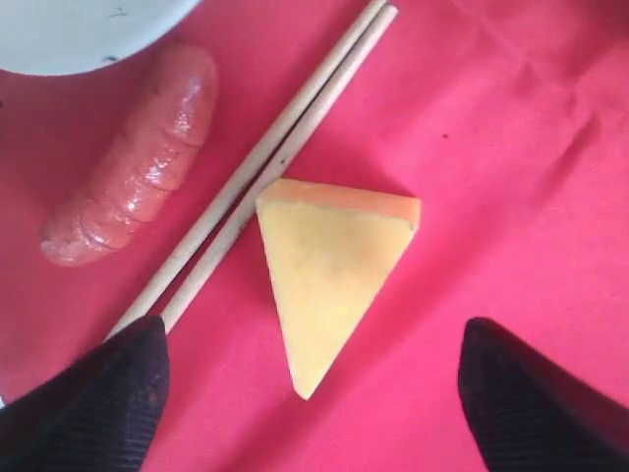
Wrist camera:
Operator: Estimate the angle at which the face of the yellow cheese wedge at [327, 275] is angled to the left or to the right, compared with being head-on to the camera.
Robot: 5 degrees left
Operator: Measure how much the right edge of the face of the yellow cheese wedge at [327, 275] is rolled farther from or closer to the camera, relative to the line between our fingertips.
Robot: 7 degrees closer
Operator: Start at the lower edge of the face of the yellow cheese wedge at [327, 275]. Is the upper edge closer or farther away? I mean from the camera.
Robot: closer
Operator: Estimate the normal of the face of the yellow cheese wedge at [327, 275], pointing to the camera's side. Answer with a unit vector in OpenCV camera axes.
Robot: (-0.10, 0.23, -0.97)
